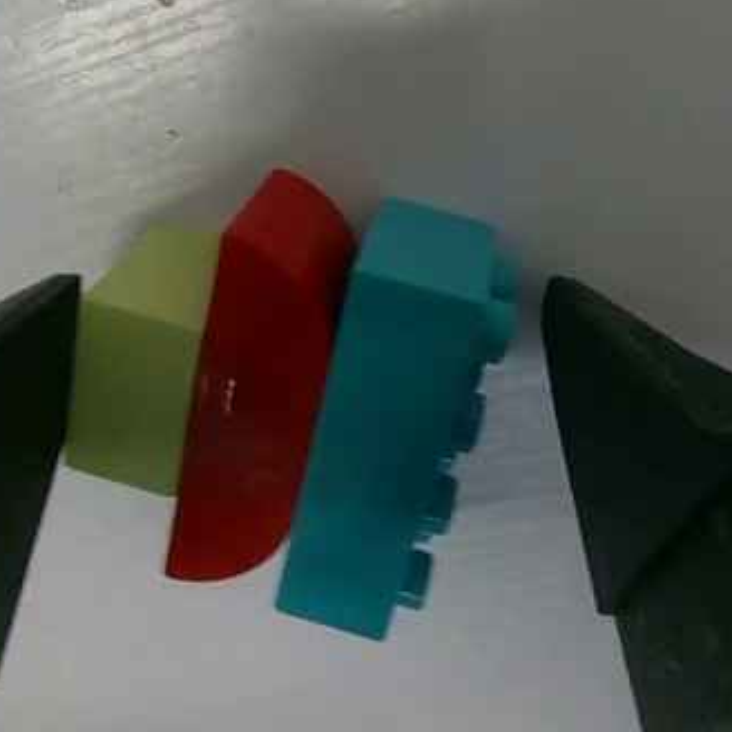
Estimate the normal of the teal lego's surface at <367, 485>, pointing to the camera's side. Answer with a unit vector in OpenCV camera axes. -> (-0.12, 0.50, -0.86)
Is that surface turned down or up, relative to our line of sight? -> down
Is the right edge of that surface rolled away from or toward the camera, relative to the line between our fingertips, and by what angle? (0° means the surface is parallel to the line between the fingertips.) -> toward the camera by 8°
